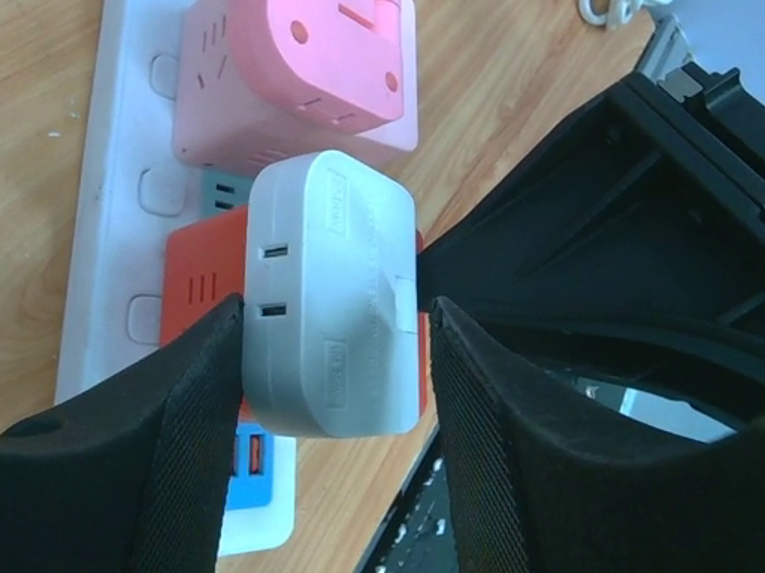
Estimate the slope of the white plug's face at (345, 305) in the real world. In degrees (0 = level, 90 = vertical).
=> 9 degrees
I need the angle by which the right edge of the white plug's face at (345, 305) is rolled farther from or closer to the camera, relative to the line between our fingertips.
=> 50 degrees farther
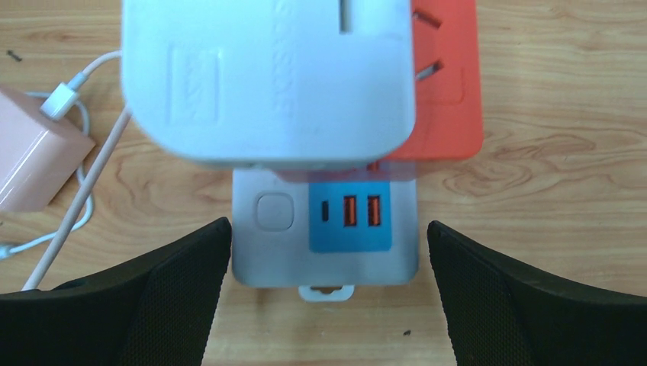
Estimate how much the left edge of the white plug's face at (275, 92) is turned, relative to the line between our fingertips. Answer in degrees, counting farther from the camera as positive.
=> -6
